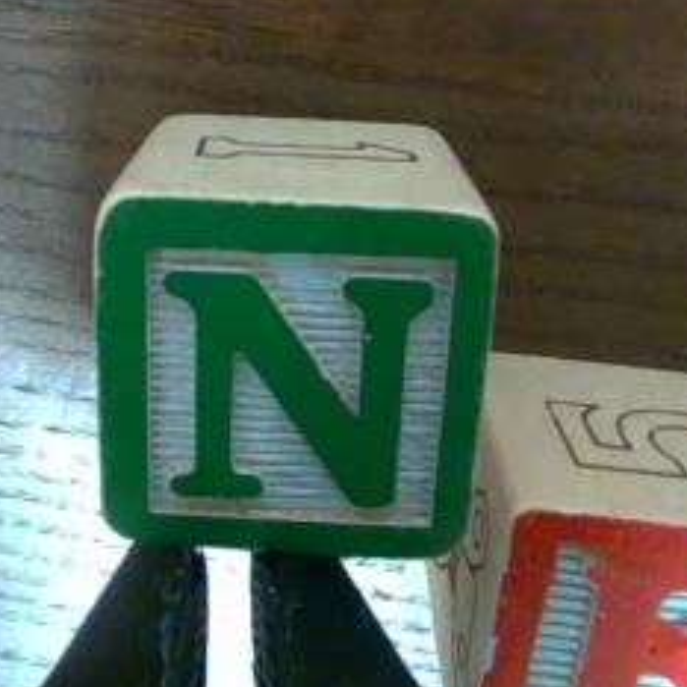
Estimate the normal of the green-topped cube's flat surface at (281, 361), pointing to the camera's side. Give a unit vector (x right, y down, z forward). x=0.06, y=0.38, z=-0.92
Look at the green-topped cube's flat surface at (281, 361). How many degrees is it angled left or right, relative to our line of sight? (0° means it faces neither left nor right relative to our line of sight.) 0°.
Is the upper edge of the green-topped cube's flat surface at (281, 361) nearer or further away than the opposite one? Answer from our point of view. Nearer.
